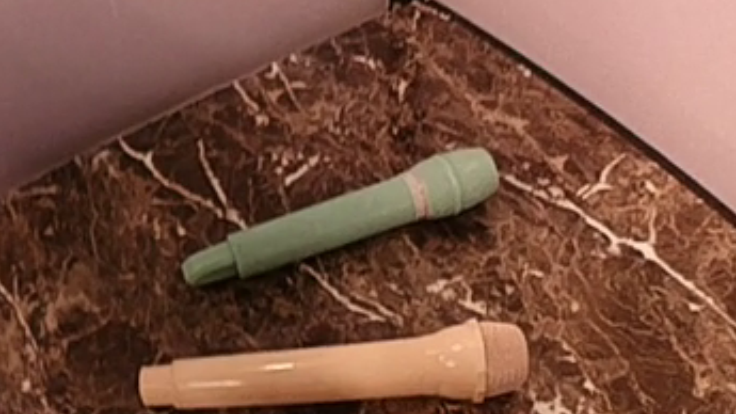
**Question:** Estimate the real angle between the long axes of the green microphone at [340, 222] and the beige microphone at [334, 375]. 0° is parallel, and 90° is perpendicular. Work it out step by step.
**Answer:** Ends: right [495, 166]; left [184, 276]
Axis, left to right (right, down, forward): (0.92, -0.32, 0.21)
Other ends: right [527, 355]; left [139, 388]
Other axis, left to right: (0.99, -0.11, 0.02)
Result: 17 degrees

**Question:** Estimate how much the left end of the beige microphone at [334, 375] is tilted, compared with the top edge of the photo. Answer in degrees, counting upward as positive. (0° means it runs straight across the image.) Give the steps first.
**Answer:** Ends: left [139, 388]; right [527, 355]
Result: -5

